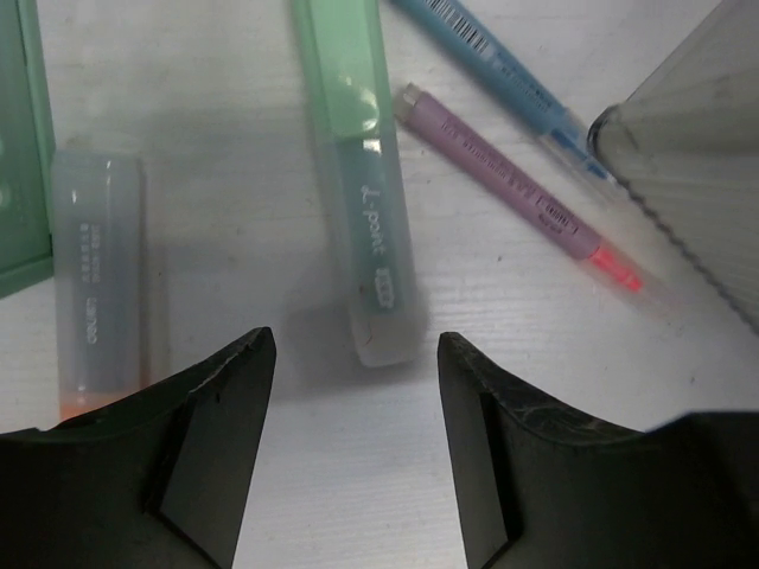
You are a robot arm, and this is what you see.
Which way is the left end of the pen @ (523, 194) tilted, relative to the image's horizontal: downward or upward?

Up

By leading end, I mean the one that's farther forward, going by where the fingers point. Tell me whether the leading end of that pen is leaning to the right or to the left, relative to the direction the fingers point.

Left

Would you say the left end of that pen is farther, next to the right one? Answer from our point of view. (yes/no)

No

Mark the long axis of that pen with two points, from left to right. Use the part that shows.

(398, 94) and (657, 302)

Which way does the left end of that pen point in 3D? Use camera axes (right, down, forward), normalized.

(-0.80, -0.55, -0.23)

